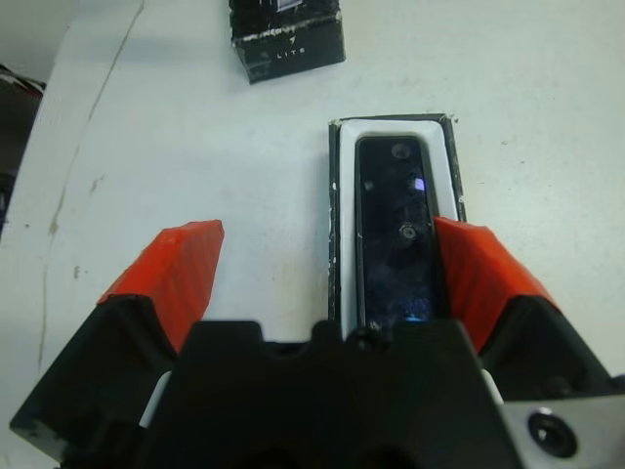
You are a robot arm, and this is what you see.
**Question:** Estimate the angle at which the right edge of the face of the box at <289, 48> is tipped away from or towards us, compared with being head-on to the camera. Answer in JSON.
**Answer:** {"direction": "away", "degrees": 6}

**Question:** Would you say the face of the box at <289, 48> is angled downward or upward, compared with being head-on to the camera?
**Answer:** Down

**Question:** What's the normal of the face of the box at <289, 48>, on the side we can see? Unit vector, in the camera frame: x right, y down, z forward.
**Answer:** (0.12, 0.94, -0.32)

